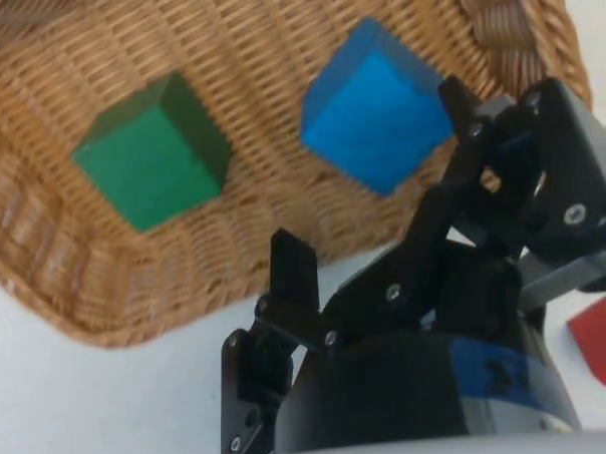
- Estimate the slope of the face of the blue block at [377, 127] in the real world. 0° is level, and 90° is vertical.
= 4°.
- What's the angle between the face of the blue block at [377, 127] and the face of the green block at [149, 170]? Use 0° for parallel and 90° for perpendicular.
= 3°.
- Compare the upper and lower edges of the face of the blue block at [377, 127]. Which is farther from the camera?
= Lower.
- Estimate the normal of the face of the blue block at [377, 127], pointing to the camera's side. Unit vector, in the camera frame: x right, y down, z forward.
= x=-0.07, y=0.52, z=-0.85
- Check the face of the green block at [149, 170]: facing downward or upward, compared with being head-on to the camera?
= Down.
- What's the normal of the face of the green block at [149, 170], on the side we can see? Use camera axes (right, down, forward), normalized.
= x=-0.02, y=0.52, z=-0.86
